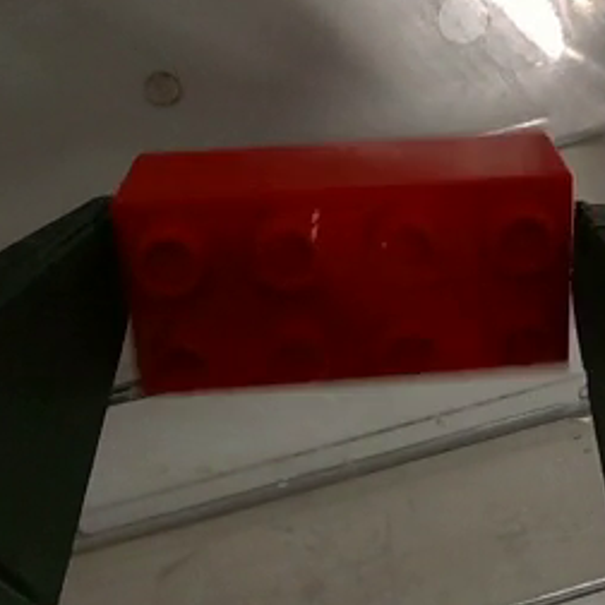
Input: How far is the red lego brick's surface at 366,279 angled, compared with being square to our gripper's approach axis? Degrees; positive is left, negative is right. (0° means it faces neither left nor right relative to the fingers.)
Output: -3
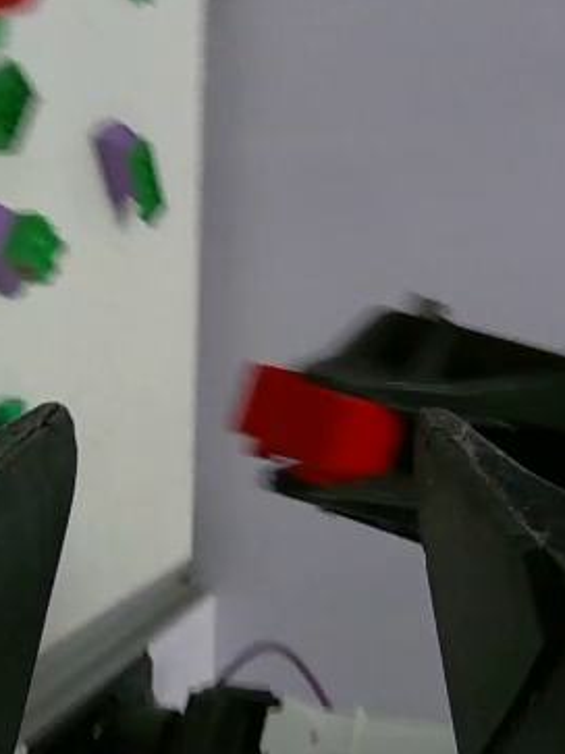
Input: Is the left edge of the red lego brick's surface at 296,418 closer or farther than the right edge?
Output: farther
